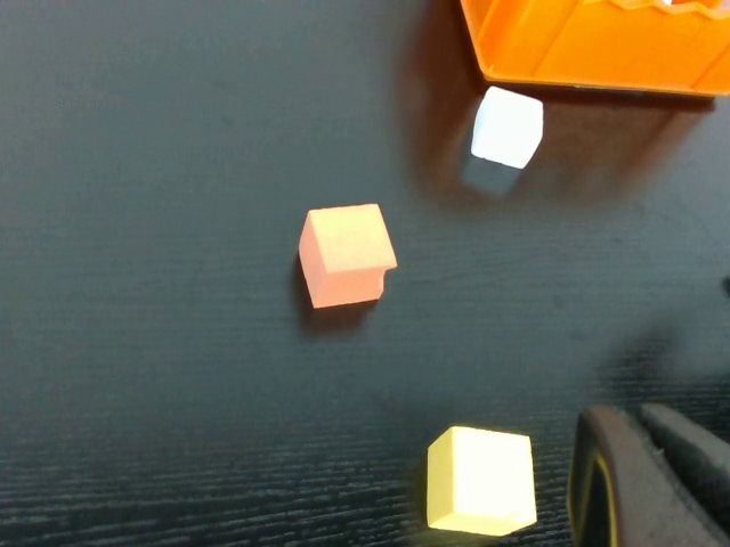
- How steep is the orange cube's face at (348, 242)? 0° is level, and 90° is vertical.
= 0°.
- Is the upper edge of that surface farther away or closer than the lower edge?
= Farther away.
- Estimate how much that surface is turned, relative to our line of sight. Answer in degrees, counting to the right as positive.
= 15
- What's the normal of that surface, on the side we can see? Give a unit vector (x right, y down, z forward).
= x=0.23, y=-0.51, z=-0.83
